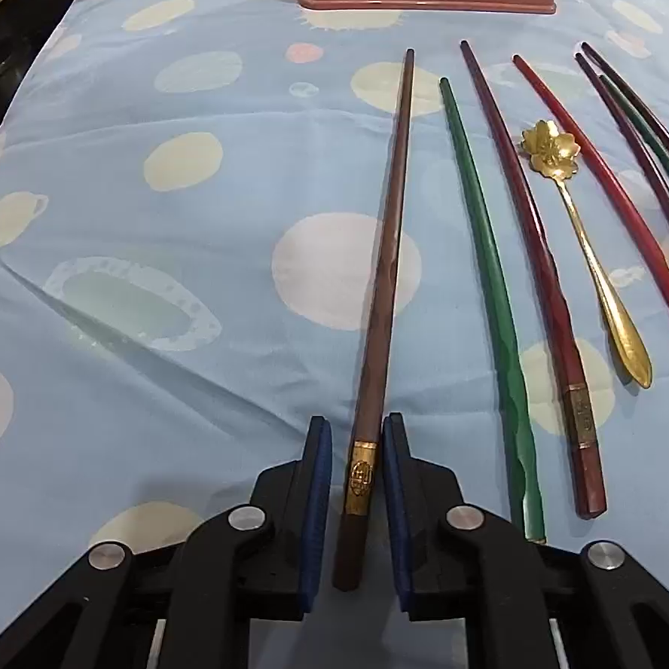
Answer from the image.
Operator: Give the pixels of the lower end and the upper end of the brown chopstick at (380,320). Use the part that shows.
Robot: (344,590) and (410,49)
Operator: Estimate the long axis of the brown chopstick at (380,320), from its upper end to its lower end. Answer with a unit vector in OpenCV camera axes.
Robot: (-0.15, 0.89, -0.43)
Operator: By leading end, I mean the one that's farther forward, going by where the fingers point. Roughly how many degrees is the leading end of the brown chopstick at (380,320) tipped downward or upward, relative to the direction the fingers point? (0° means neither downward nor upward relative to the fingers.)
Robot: upward by 45°
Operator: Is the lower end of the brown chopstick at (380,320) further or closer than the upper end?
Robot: closer
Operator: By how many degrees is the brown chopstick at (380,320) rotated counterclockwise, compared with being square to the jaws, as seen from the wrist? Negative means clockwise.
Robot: -11
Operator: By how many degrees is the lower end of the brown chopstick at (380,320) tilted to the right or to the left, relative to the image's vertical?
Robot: to the left by 7°
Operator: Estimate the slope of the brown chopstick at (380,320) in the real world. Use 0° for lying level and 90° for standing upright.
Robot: 1°
